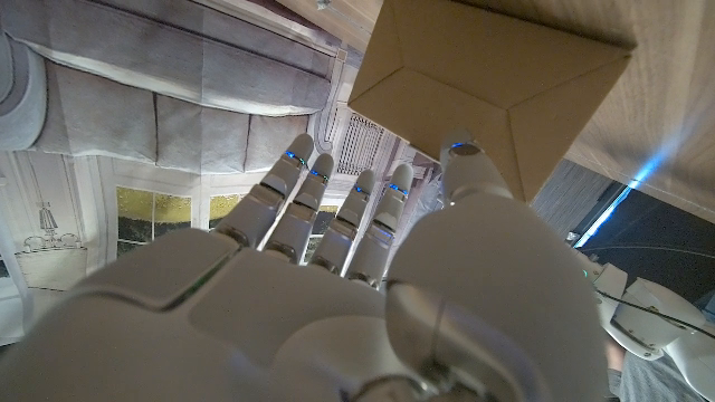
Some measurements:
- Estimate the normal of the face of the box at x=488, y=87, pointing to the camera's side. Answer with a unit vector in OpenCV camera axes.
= [-0.50, 0.12, -0.86]
